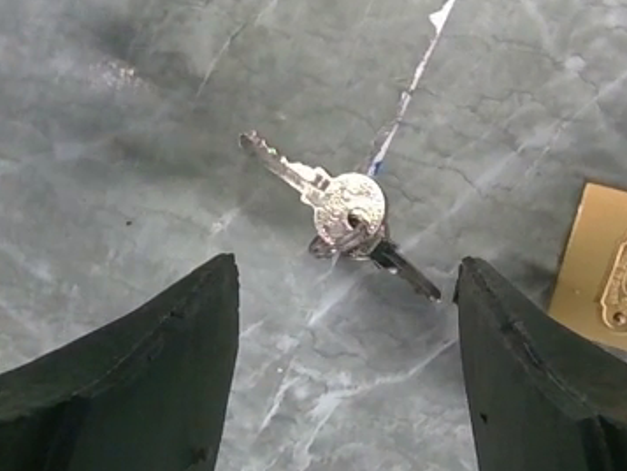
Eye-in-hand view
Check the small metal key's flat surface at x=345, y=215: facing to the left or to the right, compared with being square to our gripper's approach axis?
Left

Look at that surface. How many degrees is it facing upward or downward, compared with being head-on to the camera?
Down by 14 deg

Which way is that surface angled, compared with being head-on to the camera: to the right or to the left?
Left

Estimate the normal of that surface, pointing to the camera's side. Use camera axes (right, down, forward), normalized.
x=-0.31, y=0.25, z=-0.91

